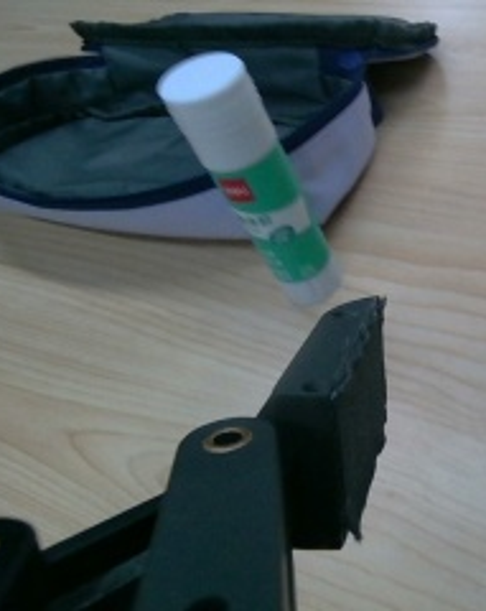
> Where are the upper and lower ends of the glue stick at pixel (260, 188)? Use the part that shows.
(188, 59) and (323, 299)
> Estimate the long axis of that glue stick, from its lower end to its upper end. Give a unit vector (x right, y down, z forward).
[-0.43, -0.62, -0.65]
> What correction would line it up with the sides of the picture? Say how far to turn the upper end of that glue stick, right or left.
turn it 29 degrees right
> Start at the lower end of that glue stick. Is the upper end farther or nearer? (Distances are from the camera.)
nearer
